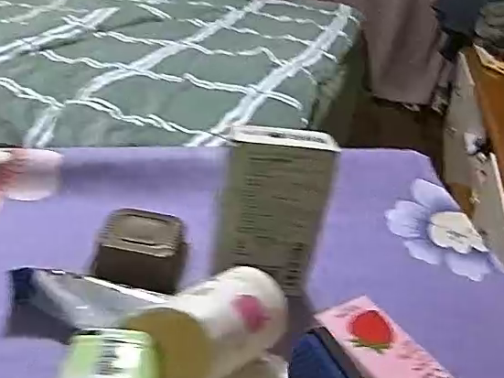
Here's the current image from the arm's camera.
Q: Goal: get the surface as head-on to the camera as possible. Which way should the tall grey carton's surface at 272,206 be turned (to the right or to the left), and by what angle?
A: turn it left by 13 degrees
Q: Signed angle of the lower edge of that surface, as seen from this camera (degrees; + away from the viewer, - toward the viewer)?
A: 30
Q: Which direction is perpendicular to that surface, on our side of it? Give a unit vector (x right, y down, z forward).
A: x=0.17, y=0.46, z=-0.87
